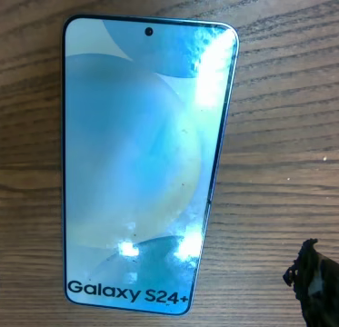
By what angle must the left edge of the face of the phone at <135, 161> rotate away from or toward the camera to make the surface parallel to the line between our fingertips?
turn it toward the camera by 4°
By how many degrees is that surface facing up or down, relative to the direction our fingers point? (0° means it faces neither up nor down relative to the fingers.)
up by 7°
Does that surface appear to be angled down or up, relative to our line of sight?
down
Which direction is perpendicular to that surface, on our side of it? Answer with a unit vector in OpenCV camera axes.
(0.04, 0.33, -0.94)
